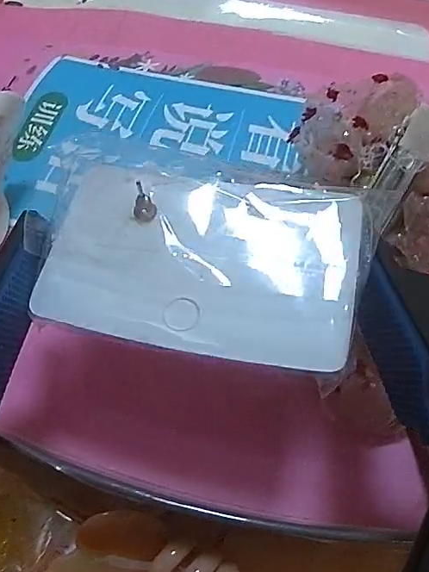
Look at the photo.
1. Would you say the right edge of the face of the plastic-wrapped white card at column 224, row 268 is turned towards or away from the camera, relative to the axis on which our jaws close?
towards
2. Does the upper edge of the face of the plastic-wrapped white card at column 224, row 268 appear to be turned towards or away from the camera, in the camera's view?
away
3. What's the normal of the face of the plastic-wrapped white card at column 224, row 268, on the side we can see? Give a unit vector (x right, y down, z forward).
(-0.14, -0.30, -0.94)
